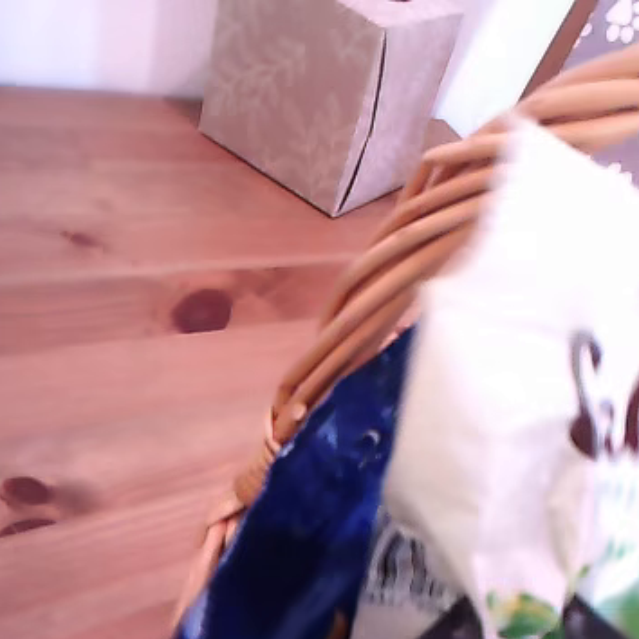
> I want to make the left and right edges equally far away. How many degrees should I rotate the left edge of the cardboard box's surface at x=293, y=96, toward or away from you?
turn it toward me by 39 degrees
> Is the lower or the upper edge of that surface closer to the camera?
upper
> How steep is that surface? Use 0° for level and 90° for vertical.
89 degrees
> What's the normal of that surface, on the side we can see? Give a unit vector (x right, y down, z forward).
(-0.59, 0.38, -0.71)
